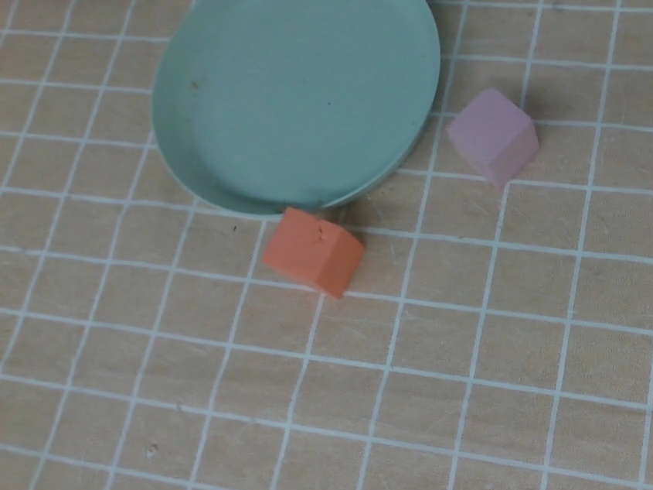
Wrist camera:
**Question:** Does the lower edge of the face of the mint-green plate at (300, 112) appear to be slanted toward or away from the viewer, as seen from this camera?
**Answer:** Toward the viewer.

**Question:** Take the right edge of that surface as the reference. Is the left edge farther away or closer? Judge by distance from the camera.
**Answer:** Farther away.

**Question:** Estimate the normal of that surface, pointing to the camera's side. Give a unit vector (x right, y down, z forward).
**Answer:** (-0.40, -0.34, -0.85)

